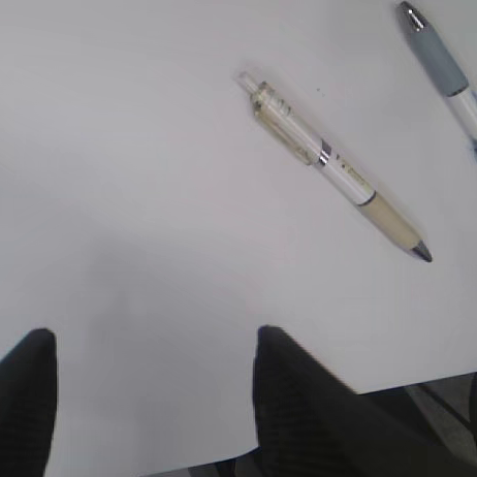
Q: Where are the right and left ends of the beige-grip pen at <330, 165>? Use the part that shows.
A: <431, 260> and <237, 78>
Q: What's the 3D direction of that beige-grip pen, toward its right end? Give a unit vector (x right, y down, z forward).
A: x=0.71, y=0.61, z=0.35
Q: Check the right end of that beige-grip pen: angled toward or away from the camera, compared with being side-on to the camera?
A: Away.
